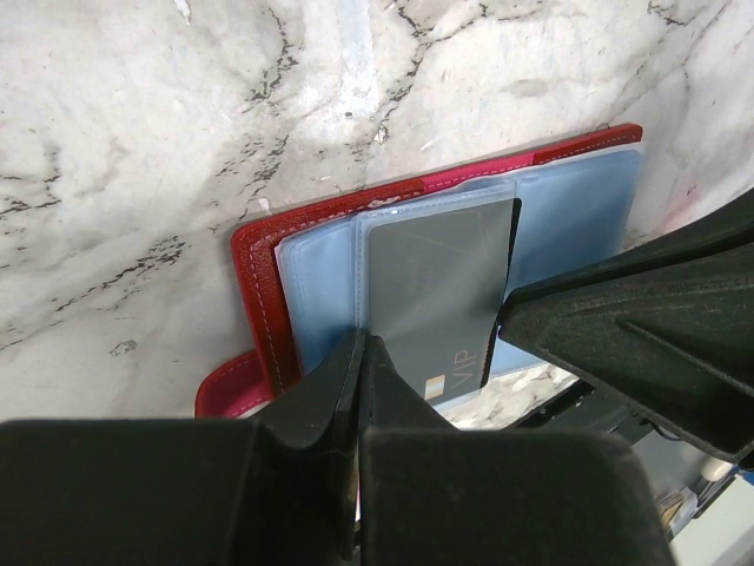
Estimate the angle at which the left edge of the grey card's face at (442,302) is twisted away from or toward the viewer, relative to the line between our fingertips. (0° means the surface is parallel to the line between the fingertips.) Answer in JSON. {"direction": "toward", "degrees": 25}
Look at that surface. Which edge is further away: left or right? The right edge.
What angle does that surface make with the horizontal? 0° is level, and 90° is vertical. 5 deg.
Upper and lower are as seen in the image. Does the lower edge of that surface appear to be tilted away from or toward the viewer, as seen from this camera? Away.
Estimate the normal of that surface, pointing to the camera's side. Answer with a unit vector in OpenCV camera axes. [0.42, 0.47, -0.77]
